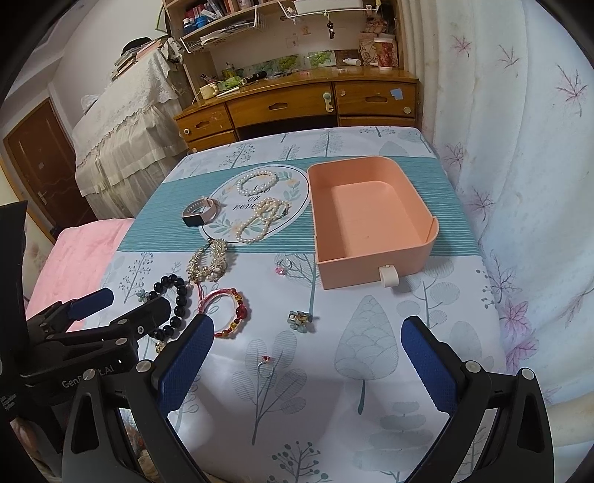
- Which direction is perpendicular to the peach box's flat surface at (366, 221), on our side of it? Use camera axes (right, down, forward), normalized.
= [-0.20, -0.64, -0.74]
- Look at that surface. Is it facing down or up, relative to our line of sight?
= up
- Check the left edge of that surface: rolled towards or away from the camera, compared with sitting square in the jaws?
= away
